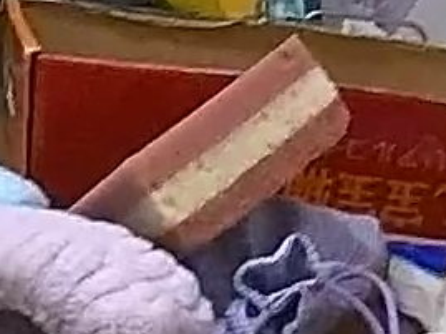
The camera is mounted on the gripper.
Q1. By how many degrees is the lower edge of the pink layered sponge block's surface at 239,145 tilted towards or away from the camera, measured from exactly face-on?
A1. 16 degrees towards the camera

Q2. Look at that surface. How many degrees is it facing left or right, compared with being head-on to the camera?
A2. 20 degrees right

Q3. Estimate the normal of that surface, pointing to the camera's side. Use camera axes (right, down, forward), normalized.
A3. [0.32, -0.25, -0.91]

